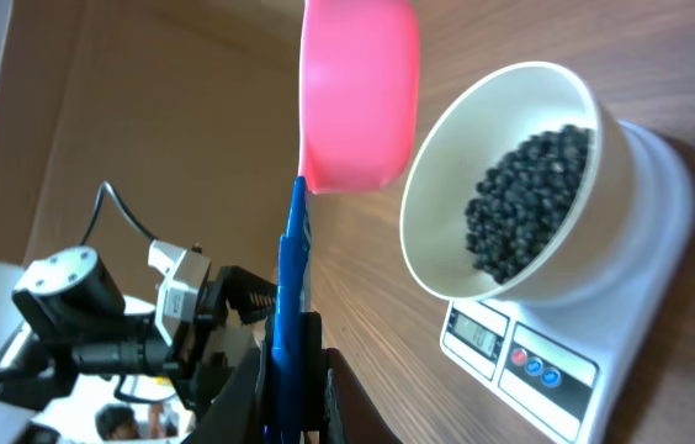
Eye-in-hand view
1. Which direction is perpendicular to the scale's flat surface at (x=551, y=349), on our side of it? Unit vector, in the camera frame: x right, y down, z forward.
[-0.90, -0.20, -0.39]
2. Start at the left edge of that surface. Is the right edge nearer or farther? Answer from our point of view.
nearer
